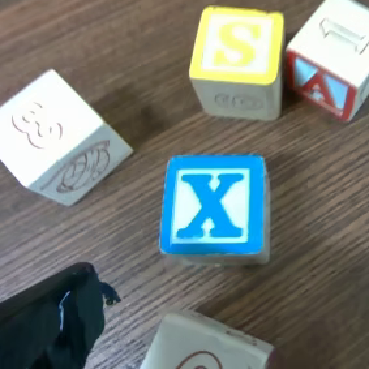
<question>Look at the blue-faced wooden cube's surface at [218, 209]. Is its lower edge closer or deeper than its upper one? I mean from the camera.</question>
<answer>closer</answer>
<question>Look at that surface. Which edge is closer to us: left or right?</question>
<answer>right</answer>
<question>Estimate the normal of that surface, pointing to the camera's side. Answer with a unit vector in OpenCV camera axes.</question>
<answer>(-0.26, -0.24, -0.93)</answer>
